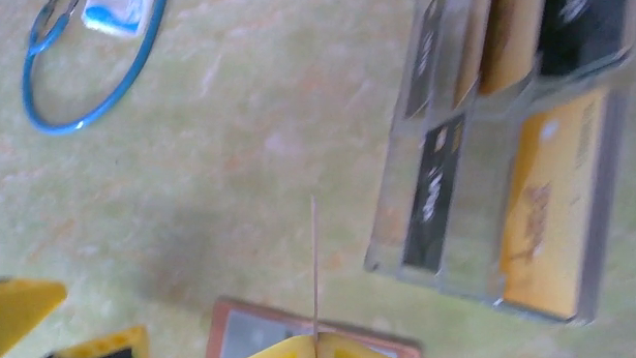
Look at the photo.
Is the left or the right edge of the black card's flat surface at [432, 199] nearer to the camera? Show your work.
Normal (right, down, forward): (-0.97, -0.22, -0.14)
Result: the right edge
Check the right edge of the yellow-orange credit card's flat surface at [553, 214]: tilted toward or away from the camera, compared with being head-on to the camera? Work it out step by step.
Normal (right, down, forward): (-0.94, -0.25, -0.24)
Result: toward the camera
